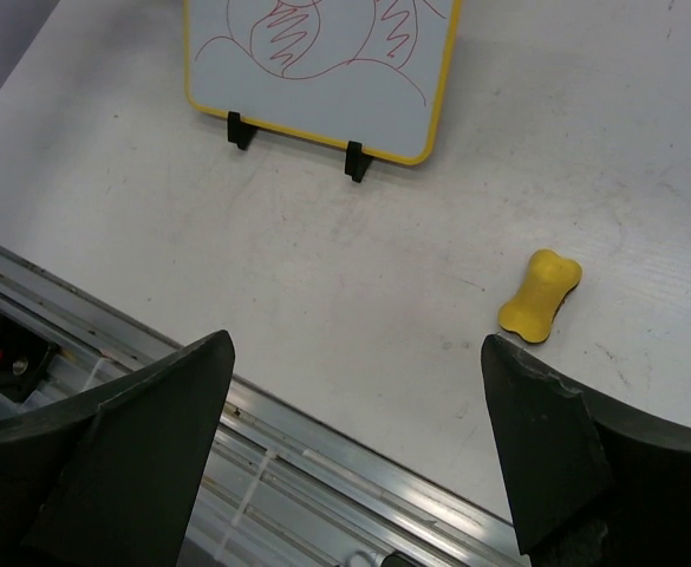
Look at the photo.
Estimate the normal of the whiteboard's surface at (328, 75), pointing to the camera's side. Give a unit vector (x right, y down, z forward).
x=-0.52, y=0.30, z=-0.80
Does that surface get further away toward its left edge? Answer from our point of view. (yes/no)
yes
